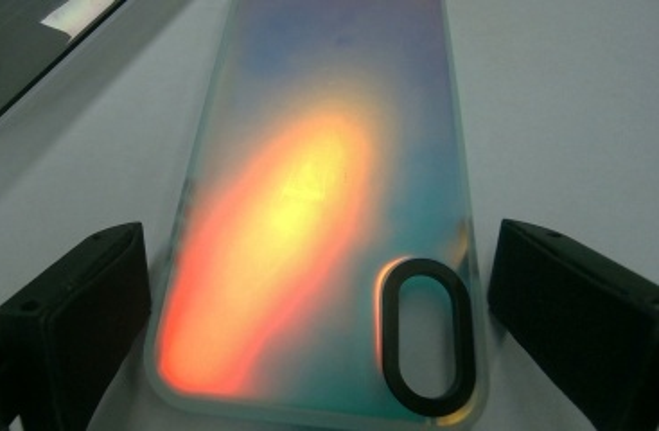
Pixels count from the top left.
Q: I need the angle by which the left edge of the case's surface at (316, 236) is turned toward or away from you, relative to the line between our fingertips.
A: 0 degrees.
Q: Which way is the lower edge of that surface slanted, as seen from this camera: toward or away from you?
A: Toward.
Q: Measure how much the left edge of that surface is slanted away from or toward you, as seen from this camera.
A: Toward by 5 degrees.
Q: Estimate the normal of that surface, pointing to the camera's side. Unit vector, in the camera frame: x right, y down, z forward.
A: x=0.11, y=-0.43, z=-0.90
